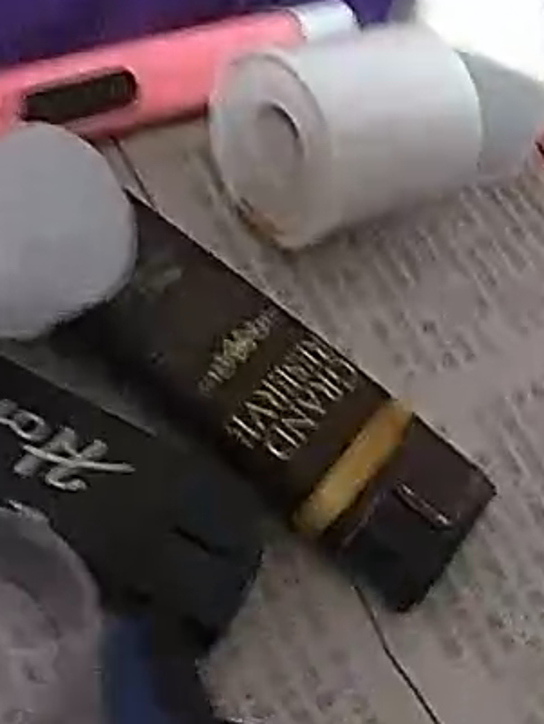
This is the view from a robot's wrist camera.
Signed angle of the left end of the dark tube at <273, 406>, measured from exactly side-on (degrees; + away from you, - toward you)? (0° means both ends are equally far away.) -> 5
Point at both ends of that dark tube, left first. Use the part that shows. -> <92, 248> and <450, 567>
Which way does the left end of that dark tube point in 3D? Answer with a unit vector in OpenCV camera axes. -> x=-0.75, y=-0.65, z=0.10
